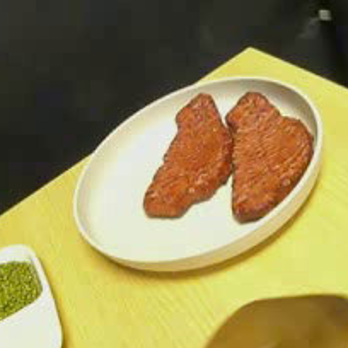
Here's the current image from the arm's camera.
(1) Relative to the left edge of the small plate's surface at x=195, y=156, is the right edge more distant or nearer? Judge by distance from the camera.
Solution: Nearer
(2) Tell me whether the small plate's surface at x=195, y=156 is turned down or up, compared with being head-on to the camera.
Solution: Up
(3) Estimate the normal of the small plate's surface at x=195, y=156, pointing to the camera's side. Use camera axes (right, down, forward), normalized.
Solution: [-0.51, -0.60, -0.61]
